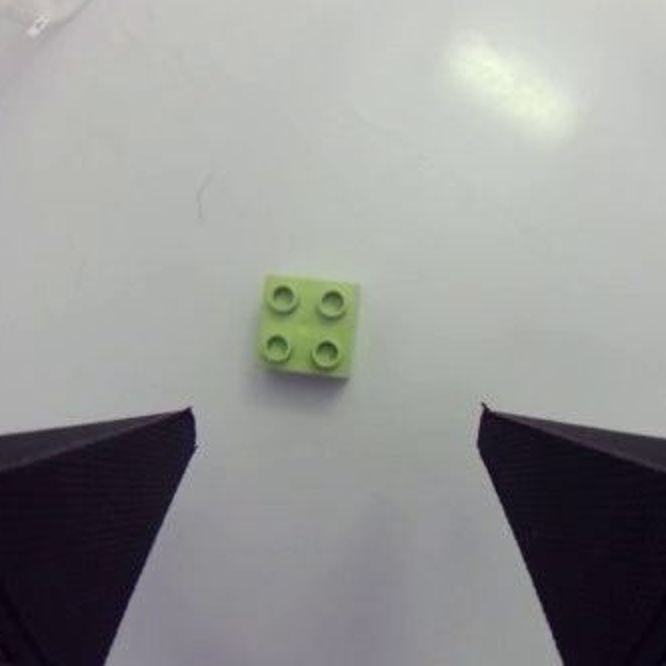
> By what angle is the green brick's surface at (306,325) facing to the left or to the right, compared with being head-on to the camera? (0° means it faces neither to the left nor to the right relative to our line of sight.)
6° to the left
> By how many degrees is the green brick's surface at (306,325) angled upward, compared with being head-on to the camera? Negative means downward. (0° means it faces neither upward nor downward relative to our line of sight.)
3
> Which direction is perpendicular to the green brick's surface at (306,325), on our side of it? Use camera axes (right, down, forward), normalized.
x=-0.05, y=-0.03, z=-1.00
